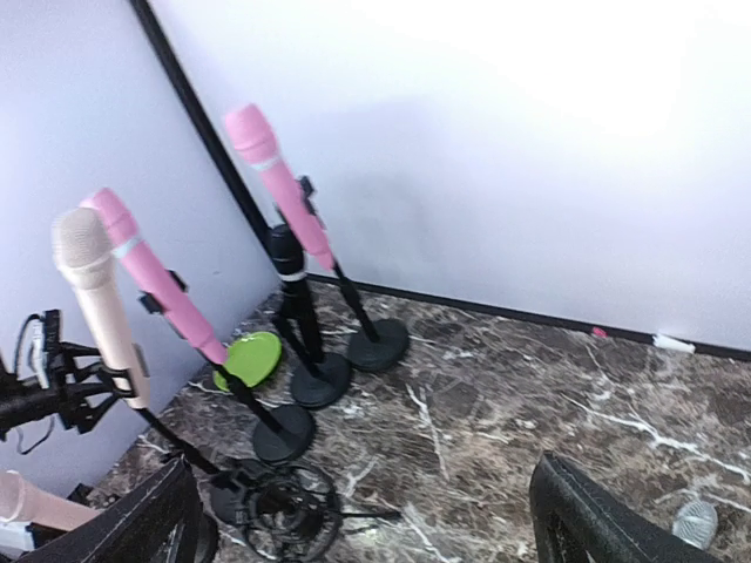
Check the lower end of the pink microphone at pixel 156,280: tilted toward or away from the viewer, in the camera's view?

Away

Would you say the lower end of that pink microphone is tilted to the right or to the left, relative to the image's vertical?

Right

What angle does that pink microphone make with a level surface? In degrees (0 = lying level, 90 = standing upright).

81 degrees

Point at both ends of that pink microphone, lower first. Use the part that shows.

222,363 and 96,191

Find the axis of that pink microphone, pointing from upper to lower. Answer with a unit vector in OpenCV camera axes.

[0.43, 0.78, 0.46]

